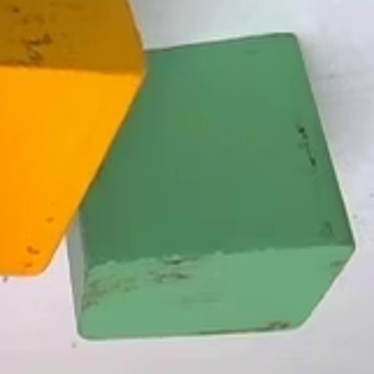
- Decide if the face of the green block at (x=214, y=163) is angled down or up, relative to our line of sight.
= up
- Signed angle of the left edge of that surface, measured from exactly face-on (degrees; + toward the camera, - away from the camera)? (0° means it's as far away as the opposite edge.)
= 9
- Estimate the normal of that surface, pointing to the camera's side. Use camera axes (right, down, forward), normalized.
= [0.12, -0.46, -0.88]
